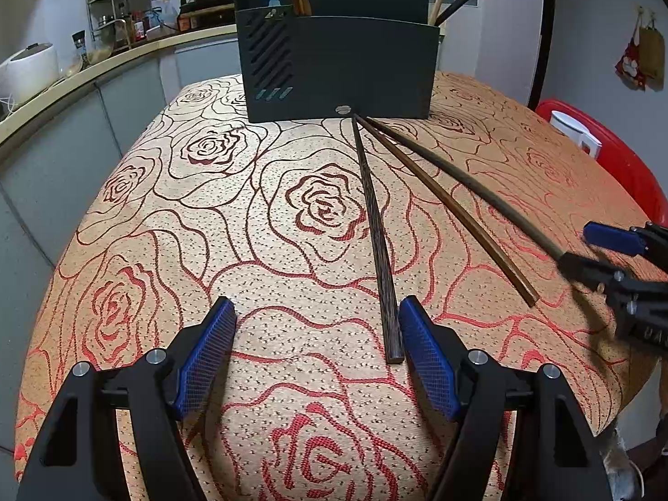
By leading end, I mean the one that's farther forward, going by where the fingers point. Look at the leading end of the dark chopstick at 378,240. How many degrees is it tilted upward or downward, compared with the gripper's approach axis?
29° upward
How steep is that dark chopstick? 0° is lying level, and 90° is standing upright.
0°
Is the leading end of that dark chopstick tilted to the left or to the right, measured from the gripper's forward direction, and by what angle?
3° to the right
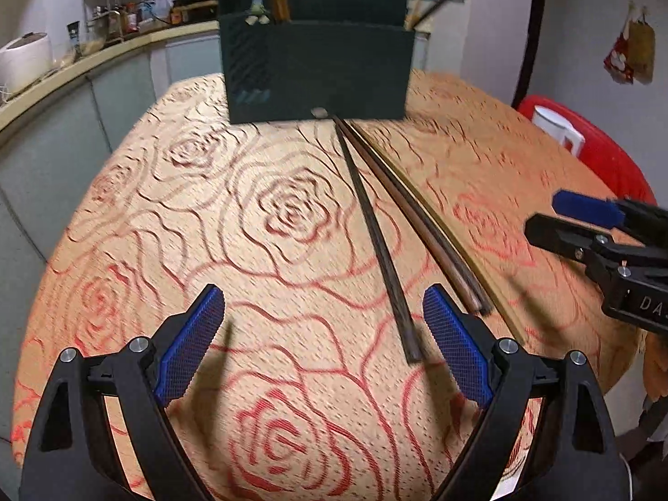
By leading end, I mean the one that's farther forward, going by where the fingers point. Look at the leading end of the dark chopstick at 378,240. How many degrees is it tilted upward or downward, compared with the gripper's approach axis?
27° upward
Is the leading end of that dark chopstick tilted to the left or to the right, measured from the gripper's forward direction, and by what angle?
7° to the left
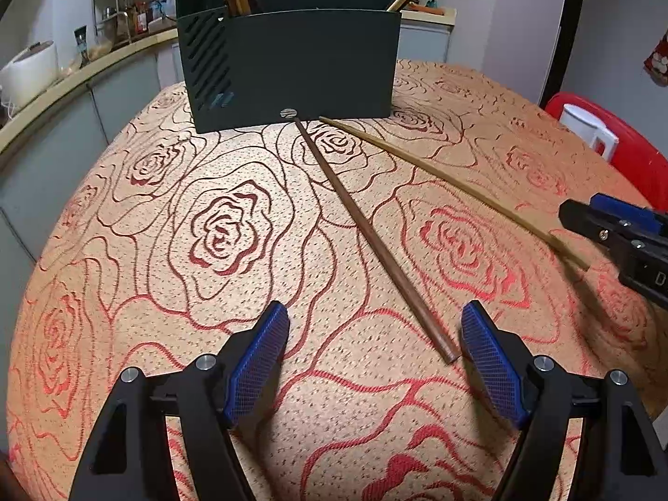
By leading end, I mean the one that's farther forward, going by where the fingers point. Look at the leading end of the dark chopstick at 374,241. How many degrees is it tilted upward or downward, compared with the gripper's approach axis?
32° upward
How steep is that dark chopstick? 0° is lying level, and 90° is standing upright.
0°
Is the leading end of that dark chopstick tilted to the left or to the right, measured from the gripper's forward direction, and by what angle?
30° to the left
